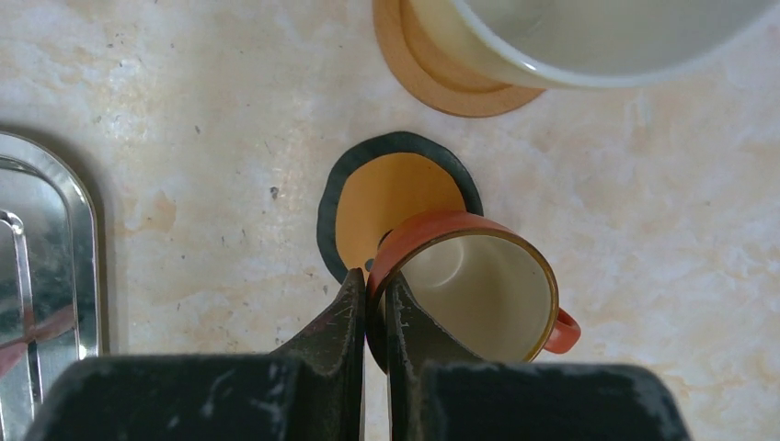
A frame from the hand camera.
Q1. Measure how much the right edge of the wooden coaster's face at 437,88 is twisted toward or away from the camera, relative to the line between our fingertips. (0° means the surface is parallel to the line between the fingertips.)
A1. toward by 1 deg

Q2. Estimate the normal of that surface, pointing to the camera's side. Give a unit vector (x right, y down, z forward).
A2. [-0.01, 0.39, -0.92]

